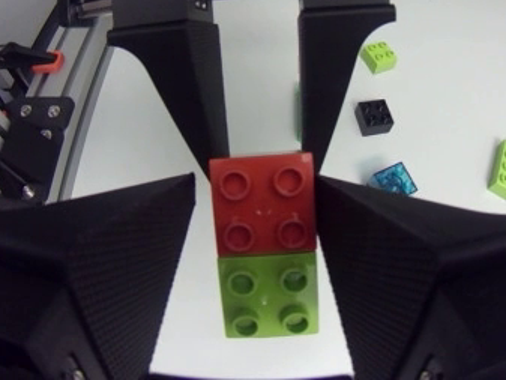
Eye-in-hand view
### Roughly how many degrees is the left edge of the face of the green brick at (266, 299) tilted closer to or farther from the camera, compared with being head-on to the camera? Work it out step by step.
Normal (right, down, forward): x=-0.01, y=0.05, z=-1.00
Result: 2° closer to the camera

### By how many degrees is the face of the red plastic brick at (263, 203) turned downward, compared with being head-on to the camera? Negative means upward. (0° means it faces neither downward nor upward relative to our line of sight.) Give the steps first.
Normal (right, down, forward): x=-0.04, y=0.08, z=-1.00
Result: 7

